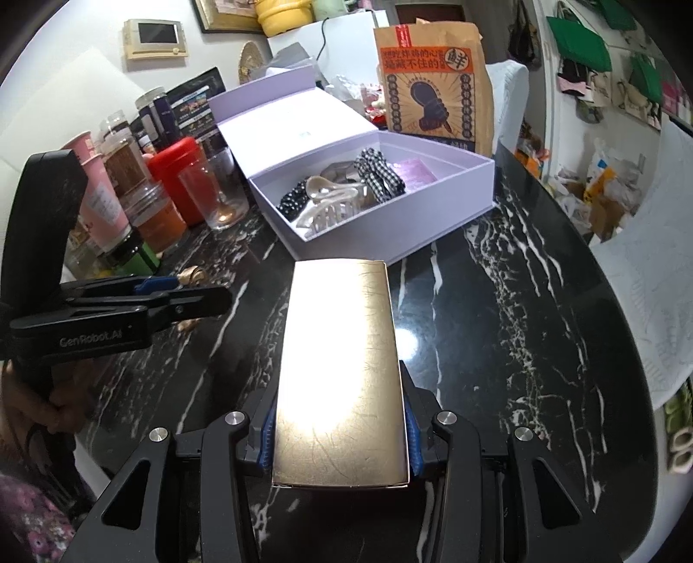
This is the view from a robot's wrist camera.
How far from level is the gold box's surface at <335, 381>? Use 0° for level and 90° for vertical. 12 degrees
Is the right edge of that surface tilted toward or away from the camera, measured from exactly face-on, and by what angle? Toward by 3 degrees
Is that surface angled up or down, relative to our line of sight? Up
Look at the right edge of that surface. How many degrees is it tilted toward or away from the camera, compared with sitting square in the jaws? Toward by 2 degrees
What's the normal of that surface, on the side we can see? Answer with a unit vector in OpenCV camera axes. x=-0.02, y=-0.65, z=-0.76
